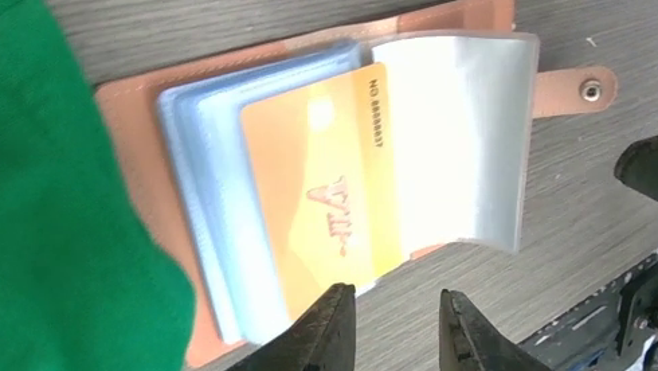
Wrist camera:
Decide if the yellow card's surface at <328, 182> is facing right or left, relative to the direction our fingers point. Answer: right
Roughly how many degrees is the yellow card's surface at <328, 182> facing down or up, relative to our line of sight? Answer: 23 degrees down
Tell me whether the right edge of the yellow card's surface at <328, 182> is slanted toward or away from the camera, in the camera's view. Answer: away from the camera
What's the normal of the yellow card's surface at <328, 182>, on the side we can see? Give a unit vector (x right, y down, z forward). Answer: (0.52, 0.34, -0.78)
